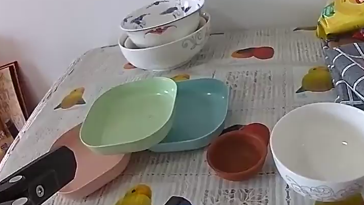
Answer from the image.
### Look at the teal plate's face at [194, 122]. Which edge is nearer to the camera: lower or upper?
the lower edge

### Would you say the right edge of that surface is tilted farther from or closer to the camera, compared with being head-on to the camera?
closer to the camera

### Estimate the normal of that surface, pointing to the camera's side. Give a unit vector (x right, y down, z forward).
[-0.26, -0.78, -0.57]

